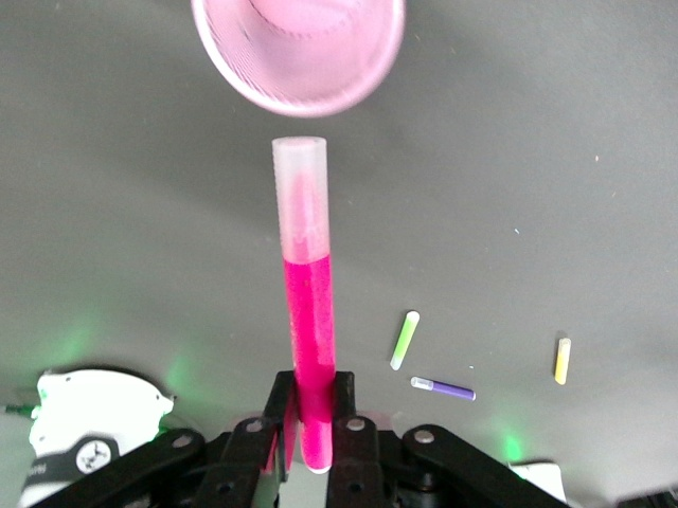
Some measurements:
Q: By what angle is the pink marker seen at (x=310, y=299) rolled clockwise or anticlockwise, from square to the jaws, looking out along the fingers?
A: 1° anticlockwise
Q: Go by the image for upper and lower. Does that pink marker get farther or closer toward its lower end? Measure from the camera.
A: farther
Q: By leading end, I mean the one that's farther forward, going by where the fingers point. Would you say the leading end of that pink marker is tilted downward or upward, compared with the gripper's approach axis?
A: down
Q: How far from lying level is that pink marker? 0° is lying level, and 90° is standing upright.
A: 25°
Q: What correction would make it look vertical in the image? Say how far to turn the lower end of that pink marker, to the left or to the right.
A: turn it 4° left
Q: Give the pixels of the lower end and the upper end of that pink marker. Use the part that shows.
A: (x=322, y=472) and (x=299, y=137)
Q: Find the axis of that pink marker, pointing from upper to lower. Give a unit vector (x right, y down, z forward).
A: (0.04, 0.93, 0.36)
